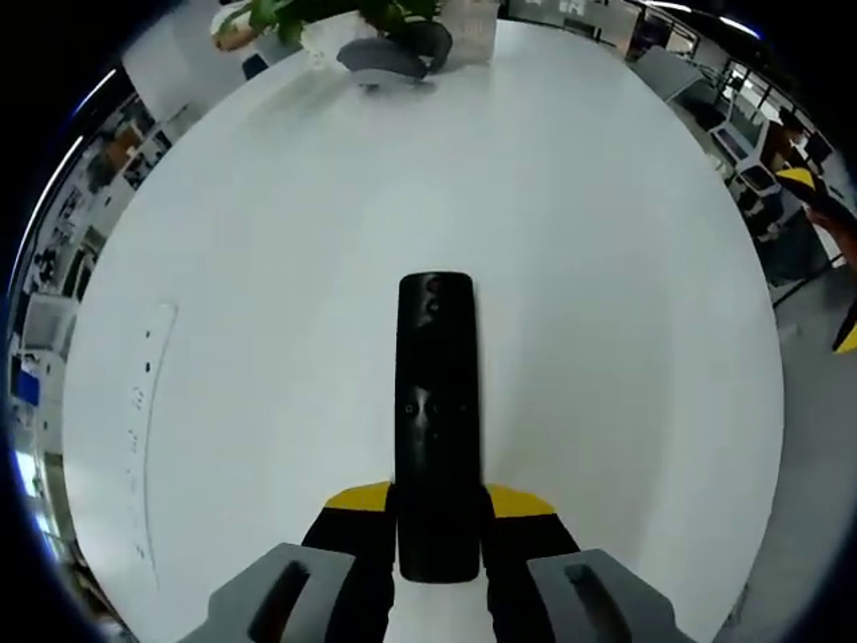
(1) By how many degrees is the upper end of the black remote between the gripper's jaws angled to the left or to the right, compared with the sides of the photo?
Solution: 0°
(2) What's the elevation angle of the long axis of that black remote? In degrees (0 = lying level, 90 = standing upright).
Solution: 1°
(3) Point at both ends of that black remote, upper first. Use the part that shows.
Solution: x=438, y=272 and x=439, y=582
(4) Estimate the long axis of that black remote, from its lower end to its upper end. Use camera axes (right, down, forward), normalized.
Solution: (0.01, -0.93, 0.36)
